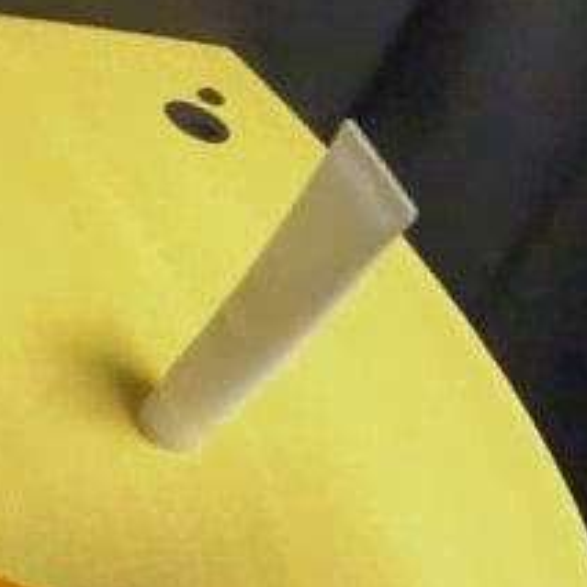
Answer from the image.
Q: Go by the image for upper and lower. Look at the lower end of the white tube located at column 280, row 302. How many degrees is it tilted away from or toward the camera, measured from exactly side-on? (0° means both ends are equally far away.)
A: 36 deg away
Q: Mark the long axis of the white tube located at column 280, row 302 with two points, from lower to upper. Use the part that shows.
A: column 149, row 441 and column 393, row 153
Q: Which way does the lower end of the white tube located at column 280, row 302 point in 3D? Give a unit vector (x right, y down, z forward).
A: [-0.53, 0.65, 0.55]
